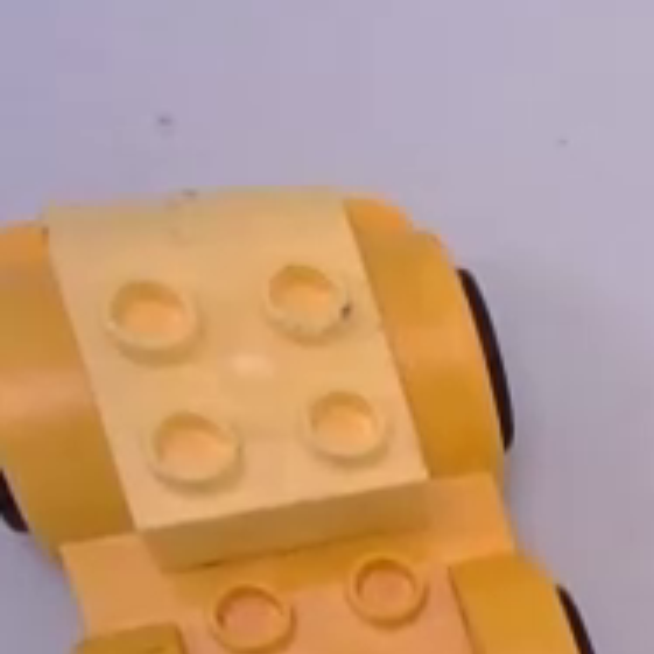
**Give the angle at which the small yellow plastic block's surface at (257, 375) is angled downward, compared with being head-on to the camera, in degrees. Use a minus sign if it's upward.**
-20

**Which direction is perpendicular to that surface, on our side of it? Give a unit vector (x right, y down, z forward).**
x=0.01, y=-0.37, z=-0.93

